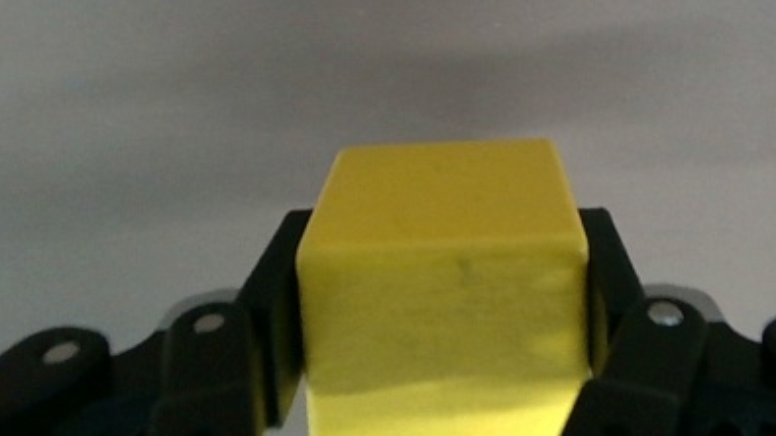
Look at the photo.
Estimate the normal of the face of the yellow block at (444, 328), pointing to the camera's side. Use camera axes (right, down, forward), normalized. (-0.07, 0.43, -0.90)
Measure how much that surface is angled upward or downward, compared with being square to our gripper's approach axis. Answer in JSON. {"direction": "down", "degrees": 1}
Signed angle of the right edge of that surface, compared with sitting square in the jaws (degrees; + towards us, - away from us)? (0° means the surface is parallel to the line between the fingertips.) -3
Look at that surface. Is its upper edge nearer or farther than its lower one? Nearer
